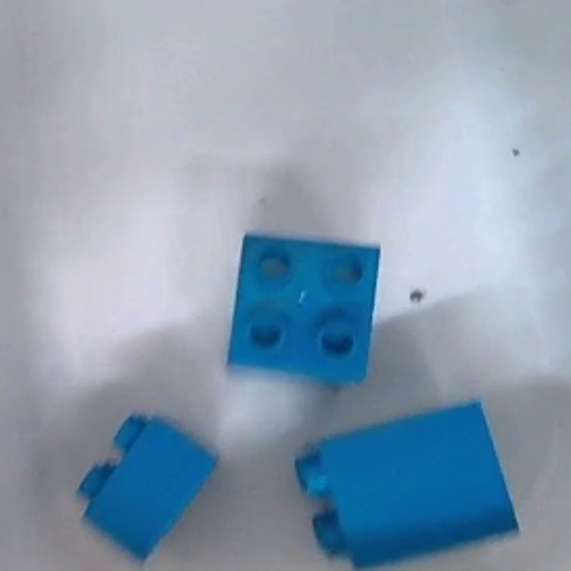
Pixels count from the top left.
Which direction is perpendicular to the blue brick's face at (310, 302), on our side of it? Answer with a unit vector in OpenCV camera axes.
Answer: (0.06, -0.14, -0.99)
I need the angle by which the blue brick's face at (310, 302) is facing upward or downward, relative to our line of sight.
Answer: Up by 7°.
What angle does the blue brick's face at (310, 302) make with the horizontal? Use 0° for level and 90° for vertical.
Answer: 2°.
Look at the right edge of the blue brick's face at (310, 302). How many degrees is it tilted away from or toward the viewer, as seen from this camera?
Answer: Away by 5°.
